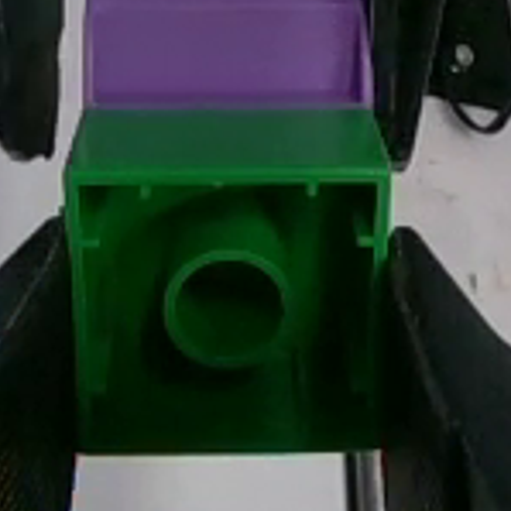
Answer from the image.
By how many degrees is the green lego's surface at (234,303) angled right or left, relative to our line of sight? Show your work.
Normal (right, down, forward): x=0.03, y=0.28, z=-0.96
Result: 1 degree right.
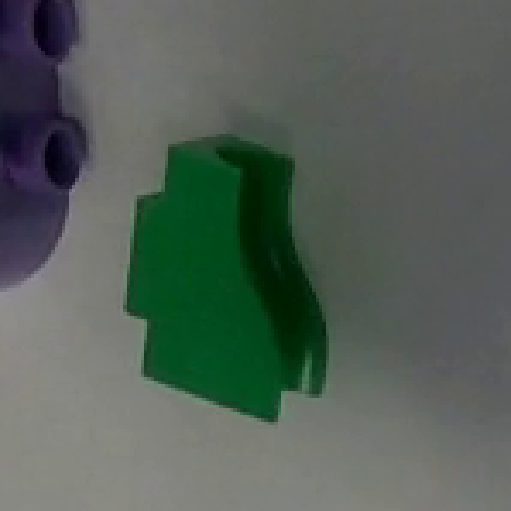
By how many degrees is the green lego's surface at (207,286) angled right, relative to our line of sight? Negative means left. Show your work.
Normal (right, down, forward): x=-0.36, y=0.17, z=-0.92
Result: -23
